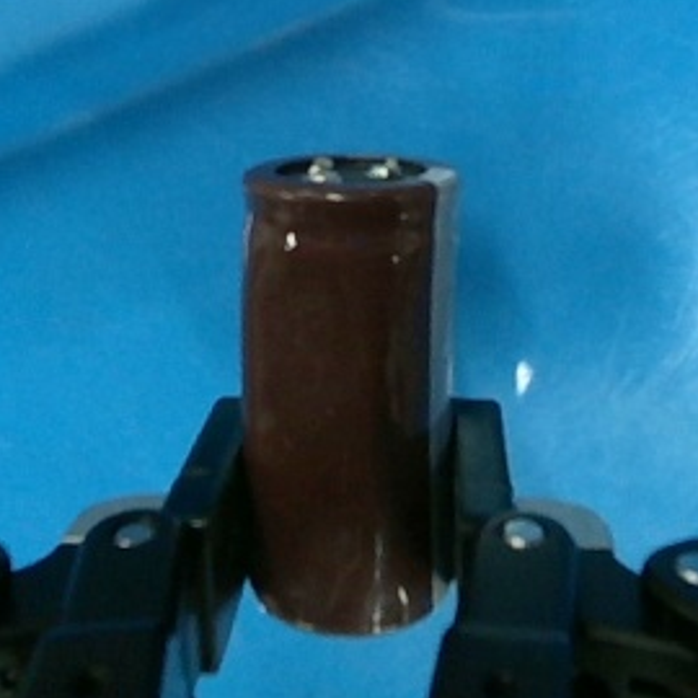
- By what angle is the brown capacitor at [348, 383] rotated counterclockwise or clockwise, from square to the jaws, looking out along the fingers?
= clockwise by 1°
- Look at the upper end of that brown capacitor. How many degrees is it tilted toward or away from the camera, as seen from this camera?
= toward the camera by 23°
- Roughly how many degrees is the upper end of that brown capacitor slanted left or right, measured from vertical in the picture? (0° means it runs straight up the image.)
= 0°
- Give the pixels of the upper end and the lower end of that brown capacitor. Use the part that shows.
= [347, 159] and [349, 633]
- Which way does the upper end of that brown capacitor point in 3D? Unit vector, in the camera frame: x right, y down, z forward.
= (-0.01, -0.94, -0.34)
